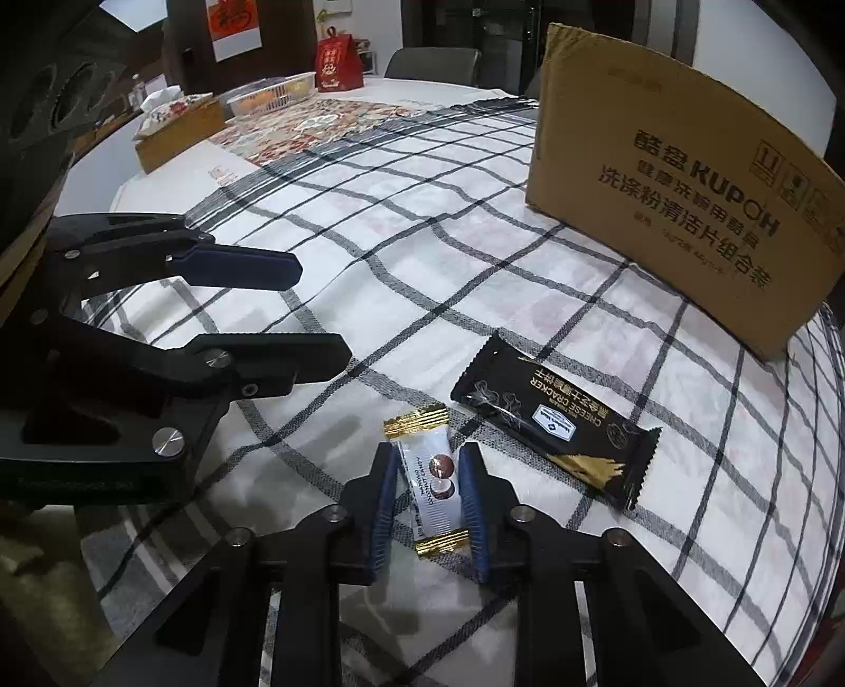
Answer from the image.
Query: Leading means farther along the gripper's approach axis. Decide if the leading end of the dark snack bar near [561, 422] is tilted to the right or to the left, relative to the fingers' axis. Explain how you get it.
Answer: Ends: left [470, 361]; right [649, 484]
Axis, right to left (right, down, forward): (-0.74, -0.50, 0.44)
Fingers: (0.01, -0.20, 0.98)
Result: To the left.
